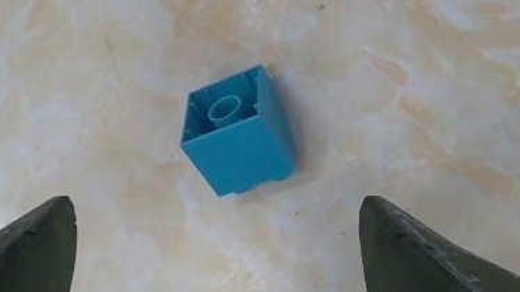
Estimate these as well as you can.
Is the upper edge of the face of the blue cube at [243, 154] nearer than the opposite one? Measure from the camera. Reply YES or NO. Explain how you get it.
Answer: Normal (right, down, forward): [-0.01, 0.63, -0.77]
Result: YES
